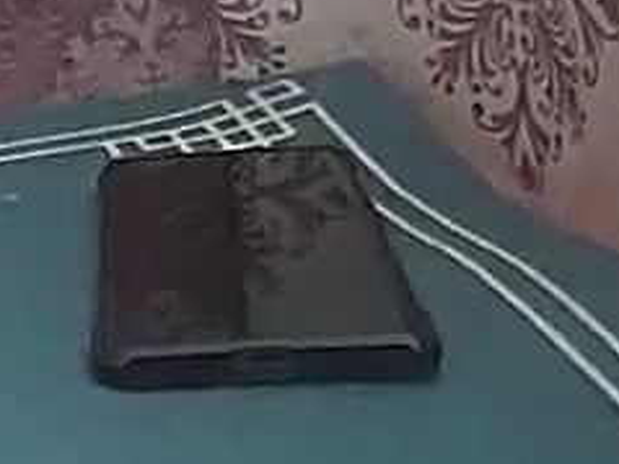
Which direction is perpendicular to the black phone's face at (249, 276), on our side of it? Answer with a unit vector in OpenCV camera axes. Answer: (-0.05, -0.95, -0.32)
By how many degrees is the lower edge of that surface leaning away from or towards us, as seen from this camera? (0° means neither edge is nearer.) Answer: 70 deg towards us
